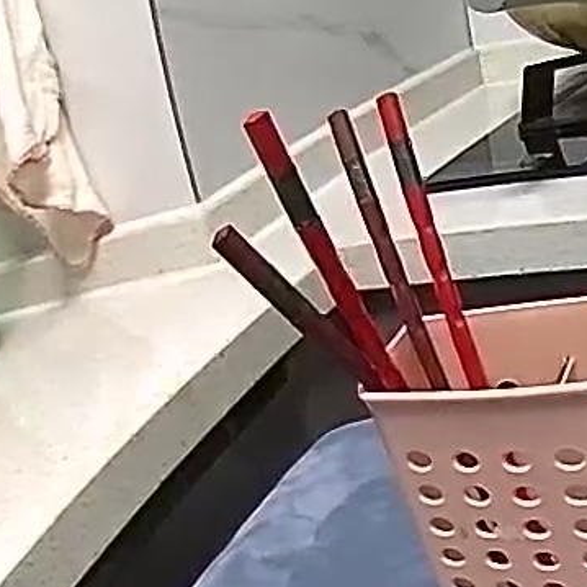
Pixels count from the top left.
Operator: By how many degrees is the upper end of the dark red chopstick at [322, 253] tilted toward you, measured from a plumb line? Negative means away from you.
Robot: 2
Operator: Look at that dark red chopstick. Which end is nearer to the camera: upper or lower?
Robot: upper
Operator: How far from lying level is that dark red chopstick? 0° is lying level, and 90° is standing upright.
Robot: 80 degrees
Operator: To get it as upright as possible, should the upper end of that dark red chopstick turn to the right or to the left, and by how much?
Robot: turn it 10 degrees right
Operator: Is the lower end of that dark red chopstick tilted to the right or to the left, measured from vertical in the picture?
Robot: right
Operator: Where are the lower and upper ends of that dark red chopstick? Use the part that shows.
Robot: [396, 394] and [254, 112]
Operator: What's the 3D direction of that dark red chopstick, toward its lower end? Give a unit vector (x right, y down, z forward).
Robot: (0.48, 0.82, 0.32)
